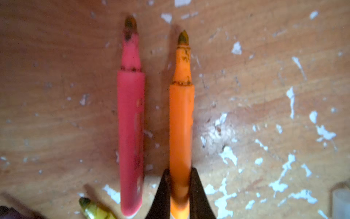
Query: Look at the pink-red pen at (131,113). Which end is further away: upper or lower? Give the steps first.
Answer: Ends: upper (130,15); lower (132,217)
Axis, lower to upper (right, down, forward): [0.08, -0.96, -0.29]
Result: The lower end.
